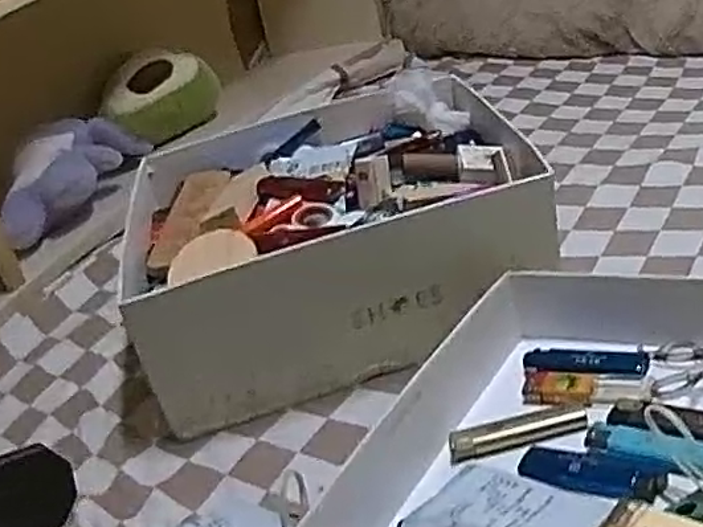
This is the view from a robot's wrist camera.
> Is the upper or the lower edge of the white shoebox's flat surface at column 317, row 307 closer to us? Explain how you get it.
Normal (right, down, forward): x=0.18, y=0.44, z=-0.88
Result: upper
